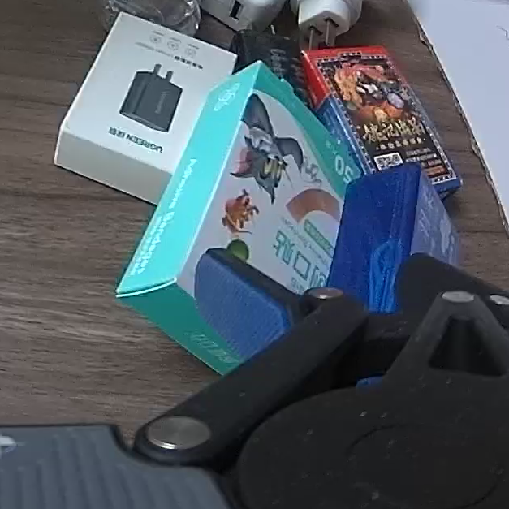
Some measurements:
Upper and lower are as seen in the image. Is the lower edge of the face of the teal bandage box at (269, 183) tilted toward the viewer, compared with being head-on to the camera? yep
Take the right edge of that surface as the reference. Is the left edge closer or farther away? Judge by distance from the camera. closer
